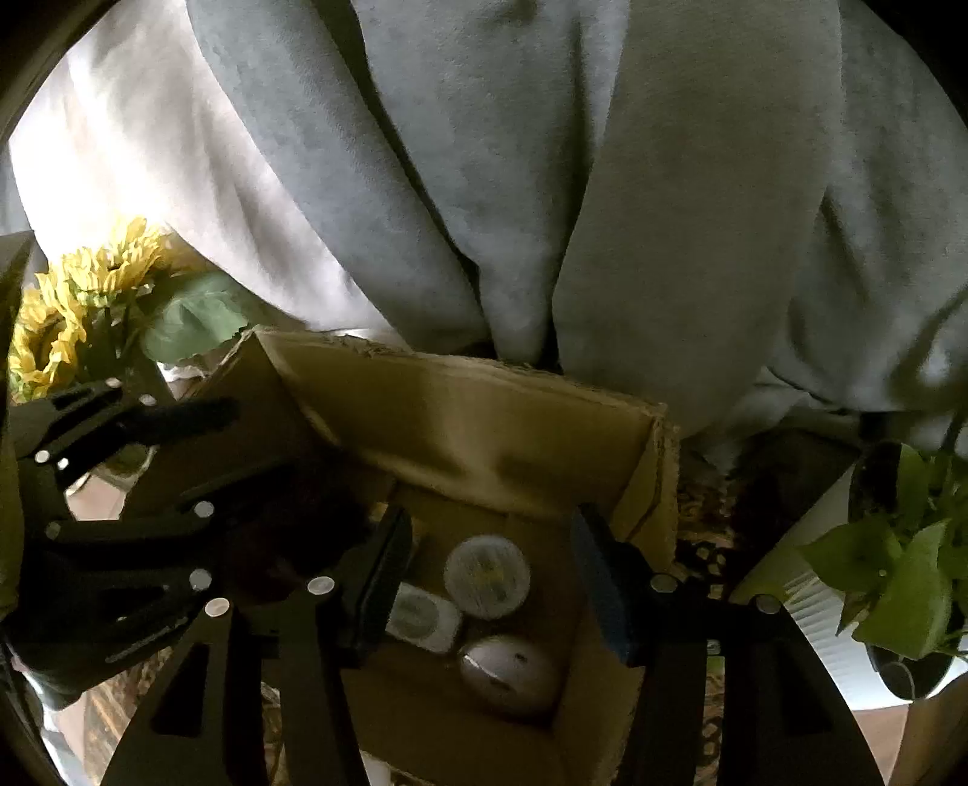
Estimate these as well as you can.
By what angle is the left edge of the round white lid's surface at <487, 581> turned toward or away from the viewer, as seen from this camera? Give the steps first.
Normal (right, down, forward): [-0.13, -0.50, -0.85]
Result: 7° away

